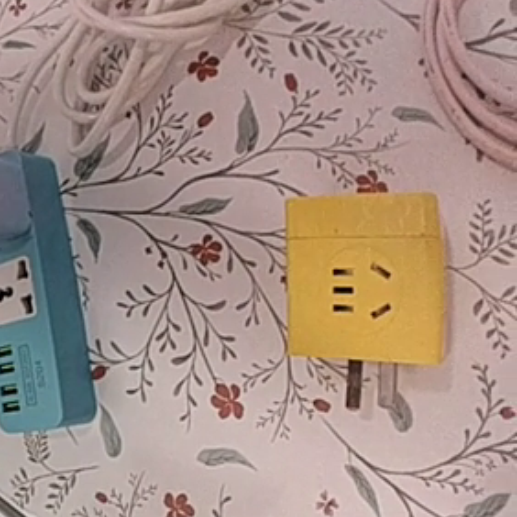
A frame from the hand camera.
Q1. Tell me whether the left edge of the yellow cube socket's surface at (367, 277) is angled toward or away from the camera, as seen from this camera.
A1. Away

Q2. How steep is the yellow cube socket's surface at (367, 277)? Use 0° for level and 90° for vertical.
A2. 0°

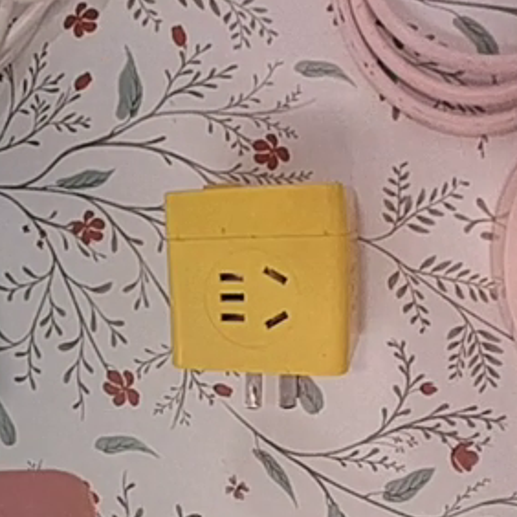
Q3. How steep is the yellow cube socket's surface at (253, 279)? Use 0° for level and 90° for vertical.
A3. 0°

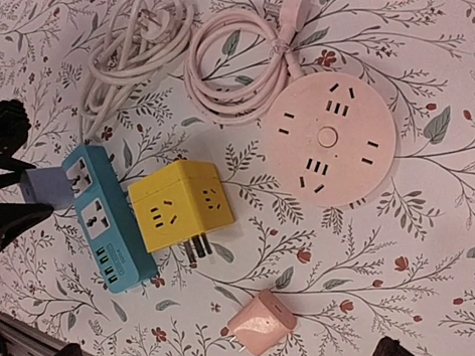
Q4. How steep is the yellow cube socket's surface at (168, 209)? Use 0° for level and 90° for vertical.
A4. 0°

